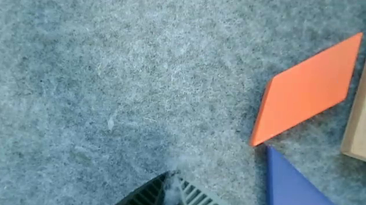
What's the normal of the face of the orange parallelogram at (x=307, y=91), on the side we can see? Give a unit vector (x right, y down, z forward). (-0.01, -0.19, -0.98)
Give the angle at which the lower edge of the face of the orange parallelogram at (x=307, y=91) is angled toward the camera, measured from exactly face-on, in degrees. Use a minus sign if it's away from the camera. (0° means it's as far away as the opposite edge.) 14
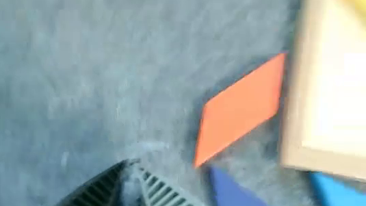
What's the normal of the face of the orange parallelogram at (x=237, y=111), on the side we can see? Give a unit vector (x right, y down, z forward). (0.05, -0.23, -0.97)
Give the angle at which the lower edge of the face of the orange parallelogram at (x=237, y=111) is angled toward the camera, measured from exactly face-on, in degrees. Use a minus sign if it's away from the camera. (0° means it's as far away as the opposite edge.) 12
